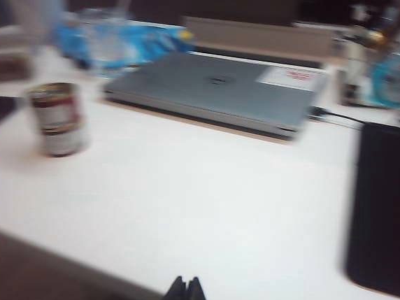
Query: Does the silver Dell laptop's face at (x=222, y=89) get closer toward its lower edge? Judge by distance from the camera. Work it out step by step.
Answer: Normal (right, down, forward): (-0.02, -0.84, -0.54)
Result: yes
